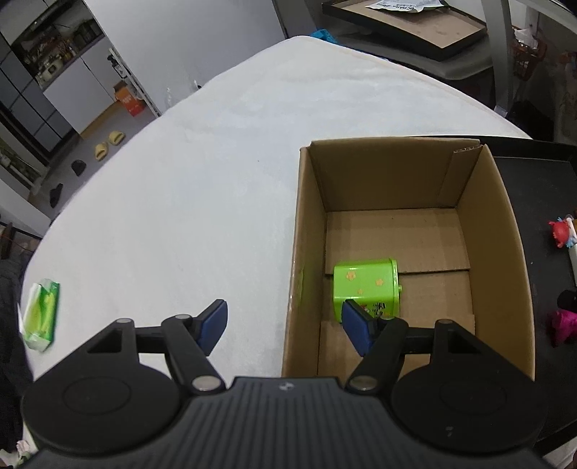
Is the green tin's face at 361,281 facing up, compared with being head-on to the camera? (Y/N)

Y

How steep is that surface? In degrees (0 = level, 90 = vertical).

5 degrees

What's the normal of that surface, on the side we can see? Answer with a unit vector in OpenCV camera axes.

x=-0.24, y=-0.41, z=-0.88

